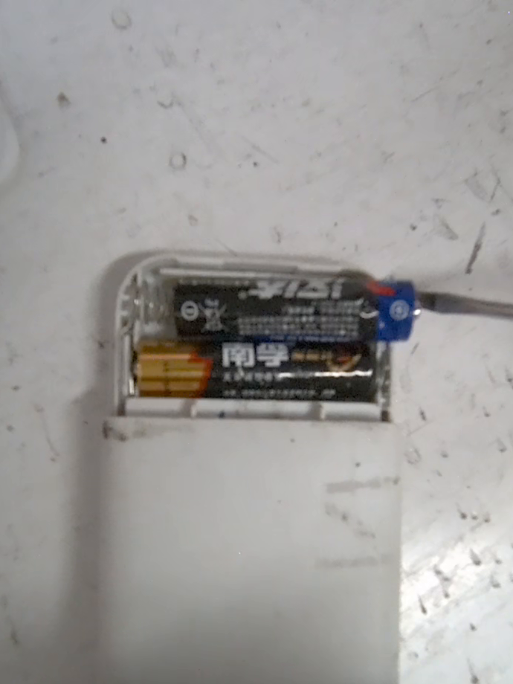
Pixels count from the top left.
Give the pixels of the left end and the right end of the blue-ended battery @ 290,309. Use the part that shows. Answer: 169,307 and 416,312
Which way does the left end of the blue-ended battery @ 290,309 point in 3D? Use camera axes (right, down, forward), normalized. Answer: [-1.00, -0.02, -0.07]
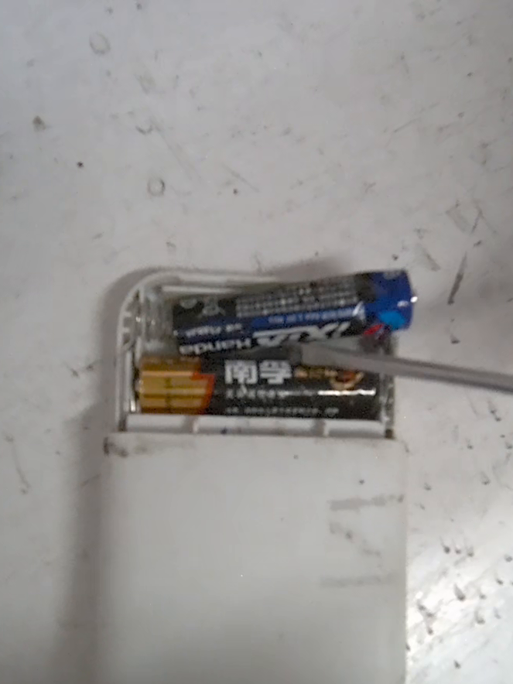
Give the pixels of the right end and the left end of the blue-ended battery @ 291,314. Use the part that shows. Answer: 415,294 and 173,333
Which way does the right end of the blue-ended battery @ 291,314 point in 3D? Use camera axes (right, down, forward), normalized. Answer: [0.99, -0.14, 0.03]
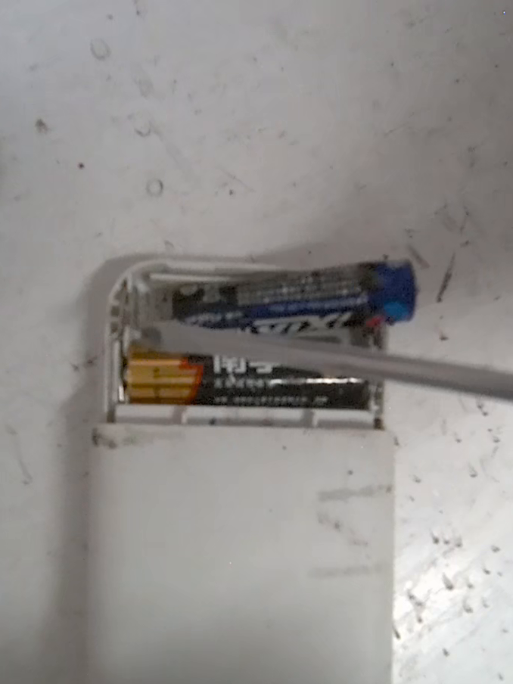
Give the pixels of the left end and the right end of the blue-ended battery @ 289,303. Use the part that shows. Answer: 170,310 and 415,296
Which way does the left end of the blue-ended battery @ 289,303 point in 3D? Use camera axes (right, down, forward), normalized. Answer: [-1.00, 0.04, 0.05]
